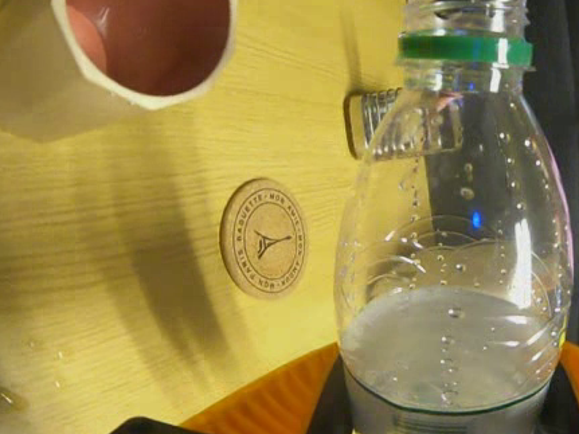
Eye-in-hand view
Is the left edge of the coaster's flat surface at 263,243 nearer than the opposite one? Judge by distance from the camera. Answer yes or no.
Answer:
Yes.
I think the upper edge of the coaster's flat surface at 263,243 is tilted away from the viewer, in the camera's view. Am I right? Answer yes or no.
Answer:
Yes.
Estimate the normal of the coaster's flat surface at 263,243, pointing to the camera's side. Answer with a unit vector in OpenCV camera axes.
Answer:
(0.70, -0.24, -0.68)
